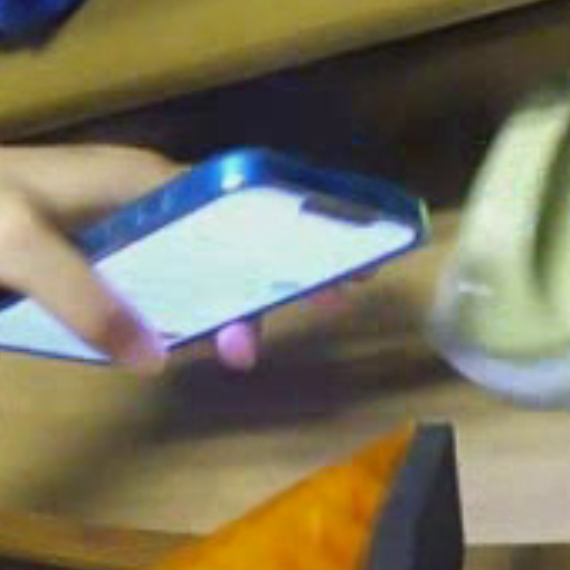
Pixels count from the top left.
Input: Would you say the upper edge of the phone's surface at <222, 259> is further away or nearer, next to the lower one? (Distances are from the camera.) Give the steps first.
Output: Normal (right, down, forward): x=0.00, y=0.87, z=-0.49
Result: nearer
